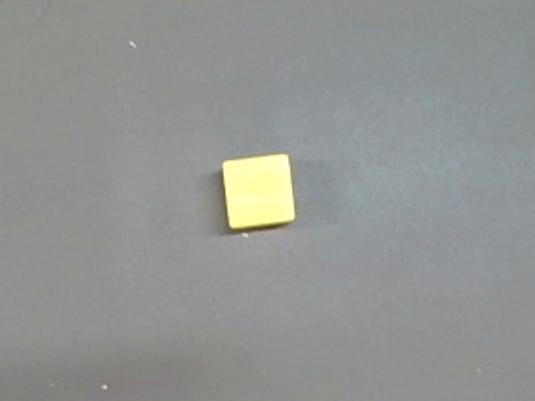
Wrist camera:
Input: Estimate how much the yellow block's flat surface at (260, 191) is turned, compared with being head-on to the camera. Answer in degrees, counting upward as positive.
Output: 7
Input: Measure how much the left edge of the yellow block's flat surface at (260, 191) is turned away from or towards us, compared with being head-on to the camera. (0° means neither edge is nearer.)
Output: 0 degrees
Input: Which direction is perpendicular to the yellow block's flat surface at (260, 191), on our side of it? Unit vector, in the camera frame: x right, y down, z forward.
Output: (0.00, -0.11, -0.99)
